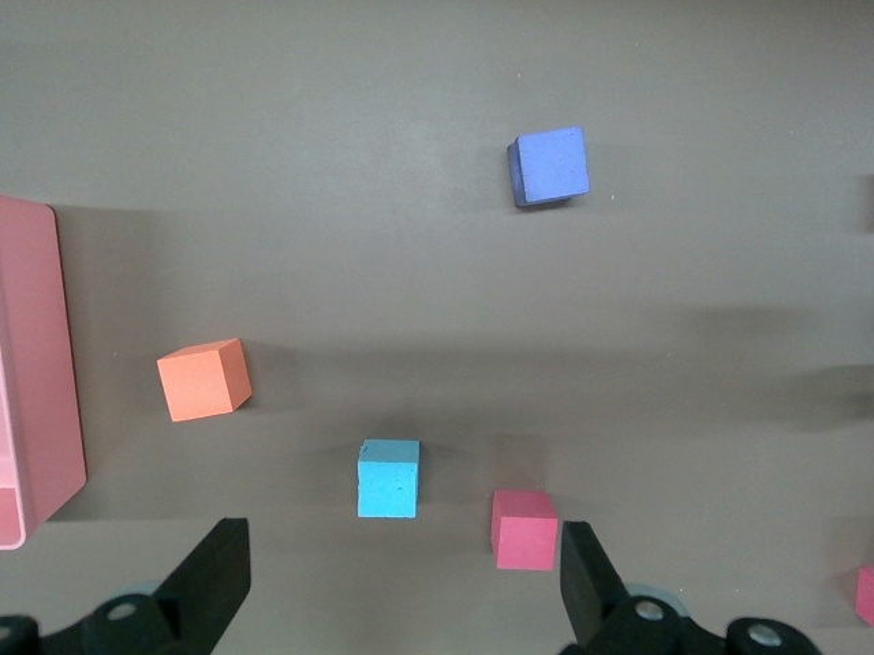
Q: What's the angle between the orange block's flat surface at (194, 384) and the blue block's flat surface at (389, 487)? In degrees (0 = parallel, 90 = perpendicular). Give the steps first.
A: Normal (right, down, forward): [0.06, 0.16, -0.99]
Other normal: [0.05, 0.23, -0.97]
Result: 5°
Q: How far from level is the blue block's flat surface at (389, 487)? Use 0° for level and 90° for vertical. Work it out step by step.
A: Normal (right, down, forward): [0.05, 0.23, -0.97]
Up: [0.02, 0.17, -0.99]
Result: 4°
